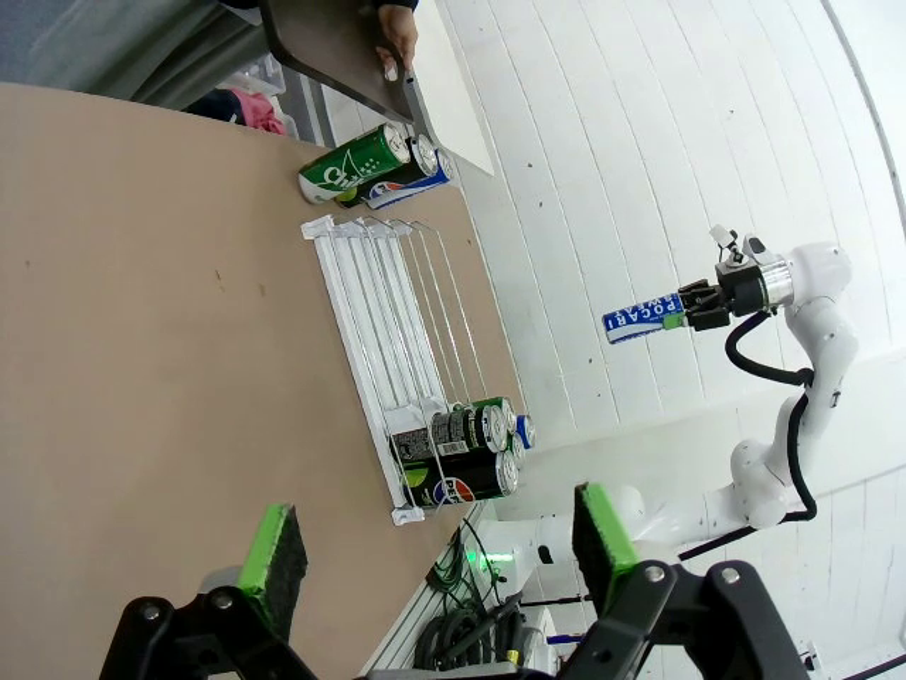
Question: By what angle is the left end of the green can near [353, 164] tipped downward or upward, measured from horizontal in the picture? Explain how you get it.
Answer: Ends: left [301, 191]; right [405, 139]
Result: Downward by 27 degrees

